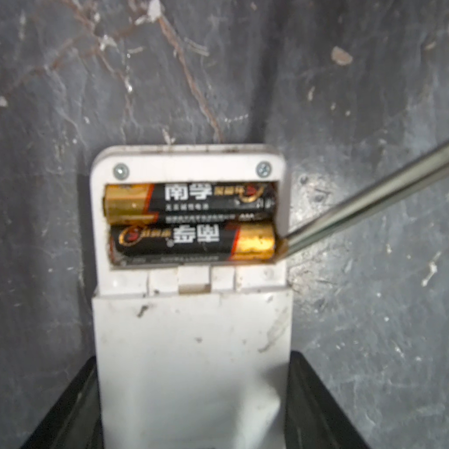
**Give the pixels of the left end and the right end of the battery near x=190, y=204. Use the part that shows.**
x=103, y=205 and x=276, y=202

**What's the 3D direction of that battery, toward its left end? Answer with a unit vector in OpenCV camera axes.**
(-0.98, 0.02, -0.21)

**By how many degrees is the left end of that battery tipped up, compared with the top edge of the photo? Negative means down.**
-1

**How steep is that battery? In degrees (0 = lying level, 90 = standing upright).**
2 deg

